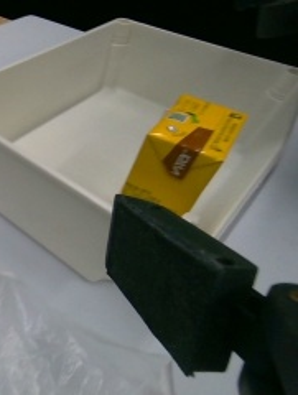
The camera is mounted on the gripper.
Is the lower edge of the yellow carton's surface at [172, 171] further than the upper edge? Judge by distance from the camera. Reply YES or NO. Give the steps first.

Normal (right, down, forward): (-0.25, 0.57, -0.78)
Result: YES

